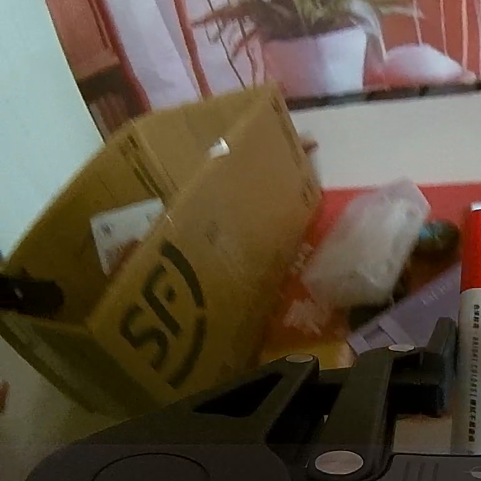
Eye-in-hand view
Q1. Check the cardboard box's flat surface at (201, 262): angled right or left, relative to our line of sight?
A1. Right

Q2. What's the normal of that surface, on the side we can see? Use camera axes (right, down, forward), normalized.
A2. (0.80, -0.02, -0.60)

